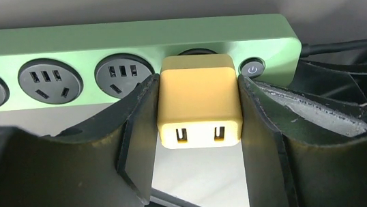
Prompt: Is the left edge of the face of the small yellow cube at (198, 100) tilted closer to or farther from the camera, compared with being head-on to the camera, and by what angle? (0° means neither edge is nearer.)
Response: 1 degree farther

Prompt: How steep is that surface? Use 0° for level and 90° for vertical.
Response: 75 degrees

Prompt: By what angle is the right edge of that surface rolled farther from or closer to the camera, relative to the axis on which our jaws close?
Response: 0 degrees

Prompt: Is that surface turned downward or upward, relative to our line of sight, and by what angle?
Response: 30 degrees up

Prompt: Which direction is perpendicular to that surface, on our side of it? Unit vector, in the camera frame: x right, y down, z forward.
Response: [-0.07, -0.49, -0.87]

